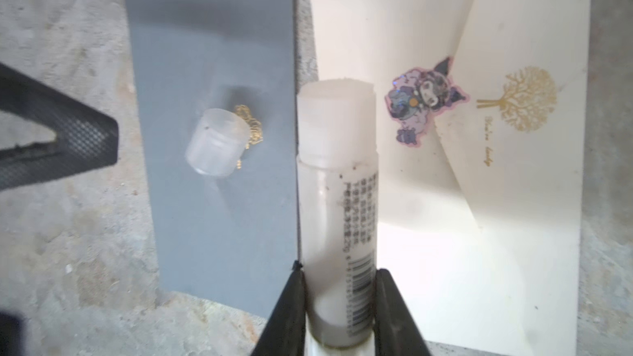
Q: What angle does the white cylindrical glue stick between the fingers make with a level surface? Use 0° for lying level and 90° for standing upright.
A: 0 deg
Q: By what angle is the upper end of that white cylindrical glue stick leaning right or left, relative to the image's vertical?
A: 2 deg left
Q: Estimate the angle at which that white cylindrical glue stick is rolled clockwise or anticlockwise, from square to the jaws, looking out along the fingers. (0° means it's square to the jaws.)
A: 2 deg anticlockwise
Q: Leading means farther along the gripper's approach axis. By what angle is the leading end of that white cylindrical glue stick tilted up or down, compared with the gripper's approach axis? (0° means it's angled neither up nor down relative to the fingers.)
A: 74 deg up
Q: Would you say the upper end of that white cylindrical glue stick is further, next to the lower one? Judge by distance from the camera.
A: Nope
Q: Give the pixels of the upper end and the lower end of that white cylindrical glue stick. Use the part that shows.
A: [335, 79] and [342, 347]
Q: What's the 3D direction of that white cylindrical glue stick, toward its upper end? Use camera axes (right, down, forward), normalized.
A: (-0.05, -0.94, -0.34)
